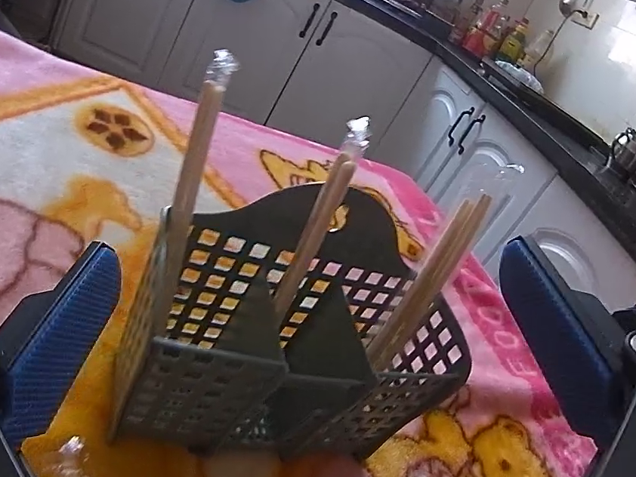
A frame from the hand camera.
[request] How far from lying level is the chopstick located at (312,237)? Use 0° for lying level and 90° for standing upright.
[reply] 82 degrees.
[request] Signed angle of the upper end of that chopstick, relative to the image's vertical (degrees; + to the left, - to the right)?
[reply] -25
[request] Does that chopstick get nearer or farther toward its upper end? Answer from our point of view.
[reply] Nearer.
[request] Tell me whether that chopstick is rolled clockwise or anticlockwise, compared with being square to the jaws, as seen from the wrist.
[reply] Clockwise.
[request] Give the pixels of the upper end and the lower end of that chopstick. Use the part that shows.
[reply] (349,155) and (274,317)
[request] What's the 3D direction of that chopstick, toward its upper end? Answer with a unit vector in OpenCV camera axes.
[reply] x=0.35, y=-0.74, z=-0.57
